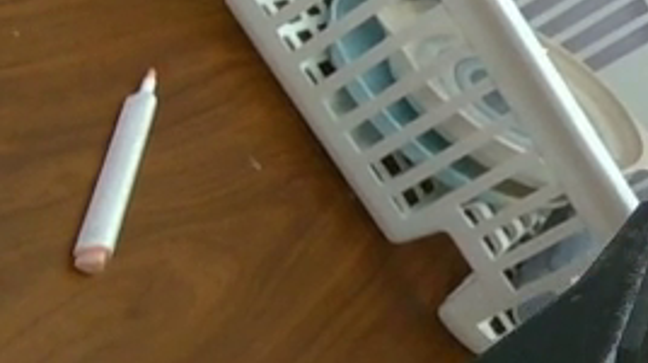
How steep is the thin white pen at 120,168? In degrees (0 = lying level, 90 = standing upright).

1 degree

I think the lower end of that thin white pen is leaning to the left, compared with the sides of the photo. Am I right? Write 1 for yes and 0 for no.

1

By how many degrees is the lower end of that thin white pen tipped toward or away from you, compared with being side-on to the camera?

toward me by 39 degrees

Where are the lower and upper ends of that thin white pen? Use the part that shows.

87,272 and 152,68

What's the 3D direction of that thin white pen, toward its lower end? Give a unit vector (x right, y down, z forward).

(-0.07, 0.77, -0.63)

